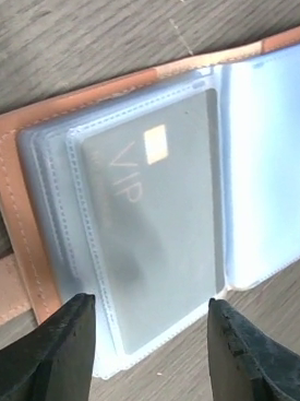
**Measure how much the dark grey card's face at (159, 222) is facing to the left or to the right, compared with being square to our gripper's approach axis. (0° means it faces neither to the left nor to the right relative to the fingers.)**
Right by 40 degrees

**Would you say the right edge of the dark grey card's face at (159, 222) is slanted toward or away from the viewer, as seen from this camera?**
Away

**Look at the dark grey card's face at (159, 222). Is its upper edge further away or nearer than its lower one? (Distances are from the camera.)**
Nearer

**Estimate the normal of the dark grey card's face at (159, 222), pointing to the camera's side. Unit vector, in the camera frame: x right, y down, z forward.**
x=0.60, y=0.29, z=-0.75

